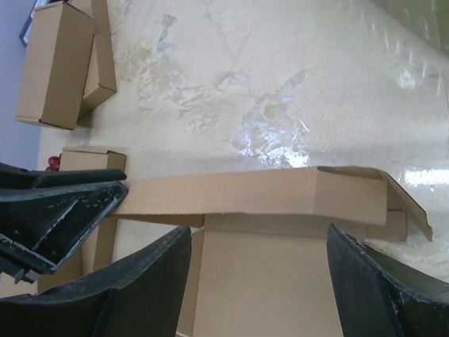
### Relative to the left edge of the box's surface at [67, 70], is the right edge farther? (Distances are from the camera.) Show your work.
Normal (right, down, forward): x=0.74, y=0.12, z=-0.66
Result: yes

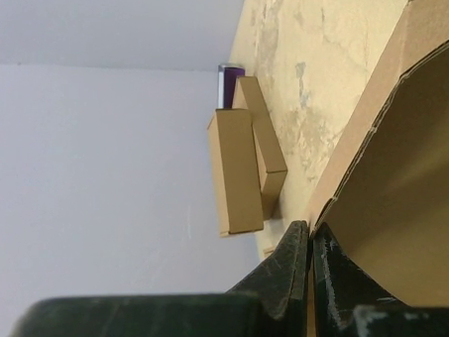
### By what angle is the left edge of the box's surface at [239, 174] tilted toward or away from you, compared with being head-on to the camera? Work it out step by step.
Normal (right, down, forward): x=0.14, y=-0.20, z=-0.97
Result: 10 degrees toward

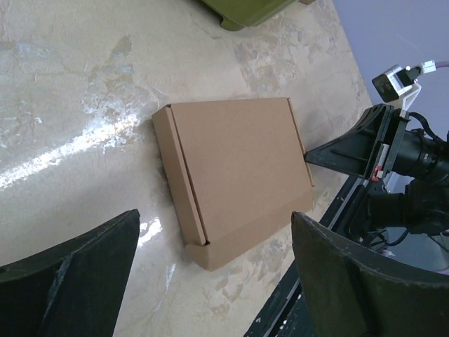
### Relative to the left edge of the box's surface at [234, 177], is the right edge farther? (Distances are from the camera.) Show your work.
Normal (right, down, forward): x=0.65, y=-0.16, z=-0.75
Result: yes

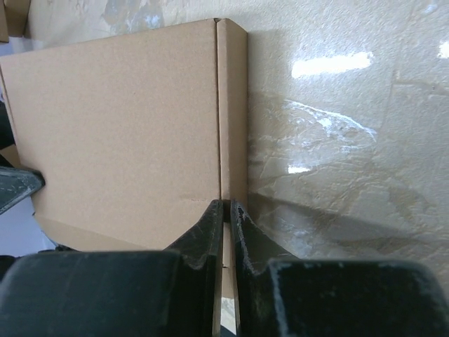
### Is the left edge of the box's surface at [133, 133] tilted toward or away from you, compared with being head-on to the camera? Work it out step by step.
Normal (right, down, forward): x=-0.47, y=0.22, z=-0.86
Result: away

